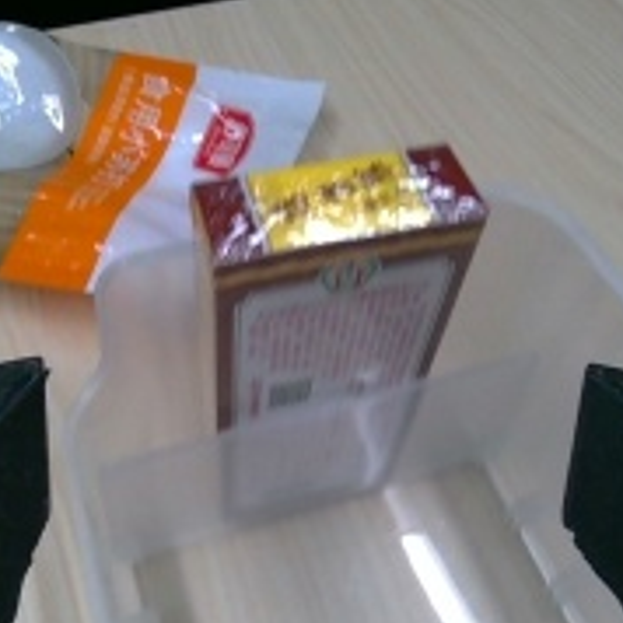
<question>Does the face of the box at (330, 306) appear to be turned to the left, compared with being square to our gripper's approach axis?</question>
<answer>no</answer>
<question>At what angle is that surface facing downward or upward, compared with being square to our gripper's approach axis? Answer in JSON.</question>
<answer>{"direction": "down", "degrees": 36}</answer>
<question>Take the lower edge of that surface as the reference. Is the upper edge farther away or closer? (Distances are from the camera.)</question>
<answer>closer</answer>
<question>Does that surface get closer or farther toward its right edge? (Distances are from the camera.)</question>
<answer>farther</answer>
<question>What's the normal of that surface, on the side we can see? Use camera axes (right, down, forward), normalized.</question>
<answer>(0.32, 0.75, -0.58)</answer>
